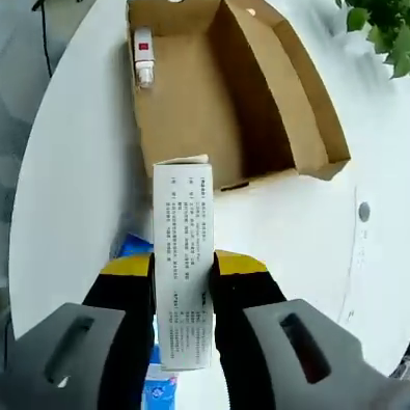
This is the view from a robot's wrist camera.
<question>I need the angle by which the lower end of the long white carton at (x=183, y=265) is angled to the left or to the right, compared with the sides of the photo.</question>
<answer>To the right by 3°</answer>
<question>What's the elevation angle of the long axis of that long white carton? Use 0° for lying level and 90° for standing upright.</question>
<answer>0°</answer>
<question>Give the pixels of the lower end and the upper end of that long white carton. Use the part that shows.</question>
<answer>(x=189, y=370) and (x=178, y=156)</answer>
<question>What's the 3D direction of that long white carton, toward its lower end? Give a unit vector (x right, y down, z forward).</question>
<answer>[0.06, 1.00, -0.05]</answer>
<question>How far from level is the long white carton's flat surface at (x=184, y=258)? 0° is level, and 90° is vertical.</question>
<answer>4°</answer>
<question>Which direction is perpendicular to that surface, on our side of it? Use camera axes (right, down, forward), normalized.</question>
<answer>[0.14, -0.05, -0.99]</answer>
